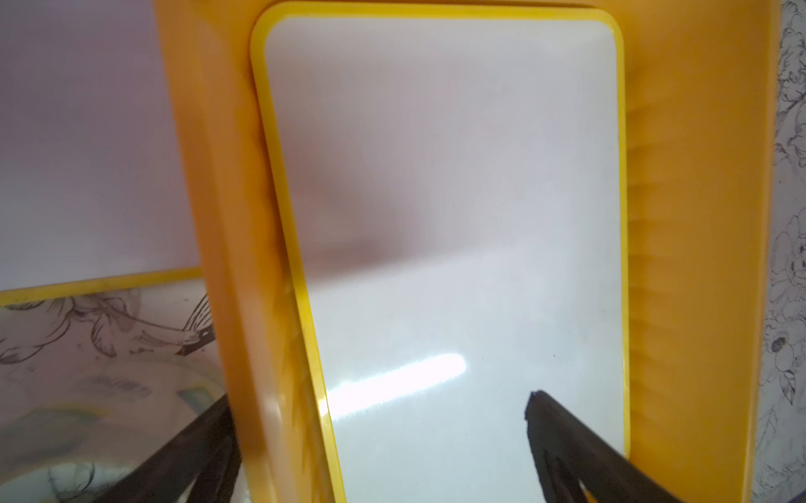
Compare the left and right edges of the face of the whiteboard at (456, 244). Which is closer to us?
the left edge
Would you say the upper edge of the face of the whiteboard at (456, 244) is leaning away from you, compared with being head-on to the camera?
no
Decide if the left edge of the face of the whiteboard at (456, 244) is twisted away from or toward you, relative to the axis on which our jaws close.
toward me
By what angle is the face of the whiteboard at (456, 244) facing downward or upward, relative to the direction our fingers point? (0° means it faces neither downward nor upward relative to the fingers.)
upward by 18 deg
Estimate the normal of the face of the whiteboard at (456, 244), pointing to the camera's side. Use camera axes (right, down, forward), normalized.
x=0.27, y=0.17, z=-0.95
